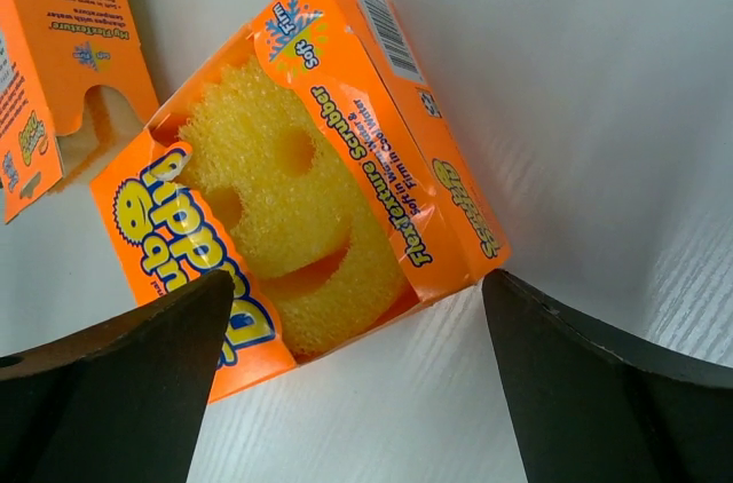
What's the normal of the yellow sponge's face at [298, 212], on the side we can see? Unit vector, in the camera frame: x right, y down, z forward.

(-0.44, 0.16, -0.89)

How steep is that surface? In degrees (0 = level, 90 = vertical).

1°

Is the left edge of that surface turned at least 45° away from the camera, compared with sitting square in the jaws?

Nope

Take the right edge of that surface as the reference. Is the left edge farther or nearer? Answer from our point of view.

Farther

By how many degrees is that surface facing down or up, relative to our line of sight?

7° down

